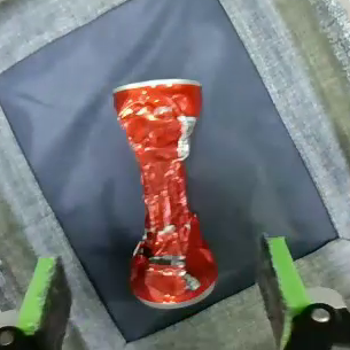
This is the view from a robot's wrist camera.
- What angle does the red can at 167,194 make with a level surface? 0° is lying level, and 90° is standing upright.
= 2 degrees.
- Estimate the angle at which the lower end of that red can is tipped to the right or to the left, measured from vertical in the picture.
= 5 degrees to the right.
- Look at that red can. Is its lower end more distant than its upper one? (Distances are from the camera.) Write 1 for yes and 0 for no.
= 1
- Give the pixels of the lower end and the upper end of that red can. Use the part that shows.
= 176,307 and 156,81
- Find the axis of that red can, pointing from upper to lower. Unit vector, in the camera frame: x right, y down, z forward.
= [0.09, 0.99, 0.12]
